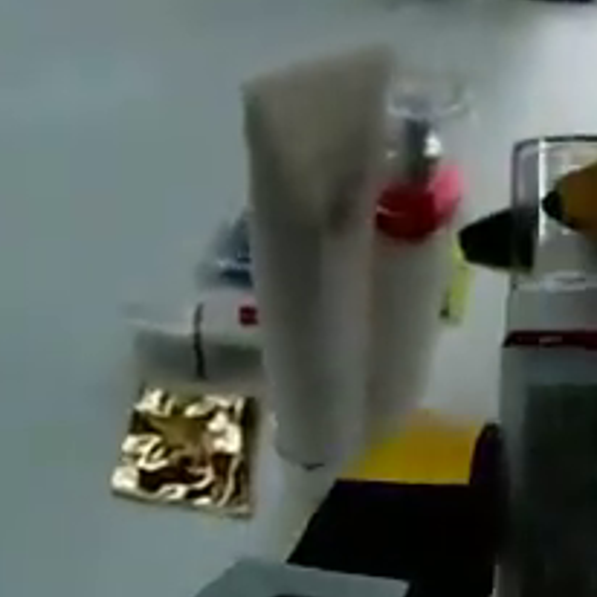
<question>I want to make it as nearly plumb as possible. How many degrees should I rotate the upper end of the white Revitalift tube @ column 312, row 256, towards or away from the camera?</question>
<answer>Turn it towards the camera by 3°</answer>
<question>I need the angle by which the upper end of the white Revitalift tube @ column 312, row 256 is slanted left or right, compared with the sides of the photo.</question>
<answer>0°</answer>
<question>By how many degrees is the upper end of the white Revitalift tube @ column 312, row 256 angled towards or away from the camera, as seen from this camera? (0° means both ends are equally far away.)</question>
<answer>Towards by 40°</answer>
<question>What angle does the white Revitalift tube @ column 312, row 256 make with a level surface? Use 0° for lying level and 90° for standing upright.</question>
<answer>86°</answer>
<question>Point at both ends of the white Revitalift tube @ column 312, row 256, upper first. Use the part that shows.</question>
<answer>column 321, row 43 and column 323, row 468</answer>
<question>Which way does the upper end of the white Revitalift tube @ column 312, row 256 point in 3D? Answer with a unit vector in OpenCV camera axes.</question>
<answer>x=-0.02, y=-0.78, z=-0.63</answer>
